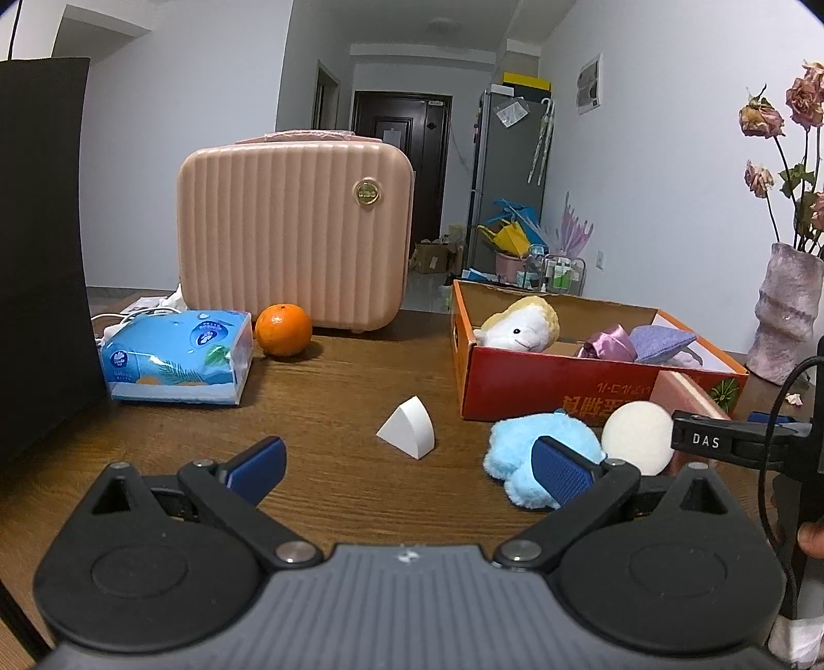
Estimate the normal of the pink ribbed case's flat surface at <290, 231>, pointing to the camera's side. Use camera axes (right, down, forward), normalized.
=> (-0.01, 0.37, -0.93)
